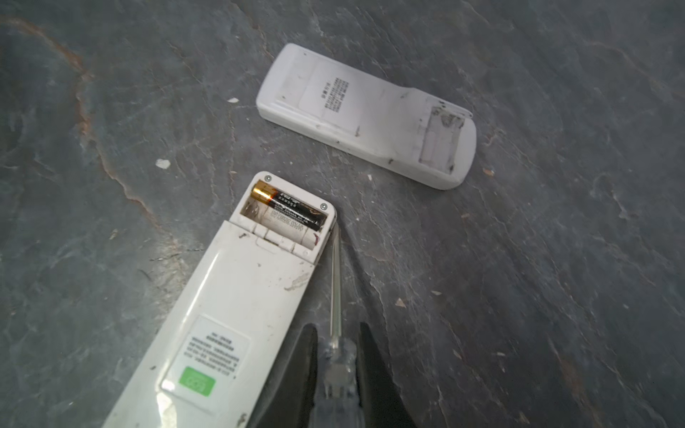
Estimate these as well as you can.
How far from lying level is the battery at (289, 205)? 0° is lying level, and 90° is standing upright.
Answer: 2°
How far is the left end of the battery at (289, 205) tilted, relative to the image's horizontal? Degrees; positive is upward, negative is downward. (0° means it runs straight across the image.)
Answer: 29
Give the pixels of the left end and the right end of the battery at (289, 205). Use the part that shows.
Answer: (253, 186) and (323, 224)
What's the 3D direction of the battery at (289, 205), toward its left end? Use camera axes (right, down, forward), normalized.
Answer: x=-0.89, y=-0.46, z=-0.05
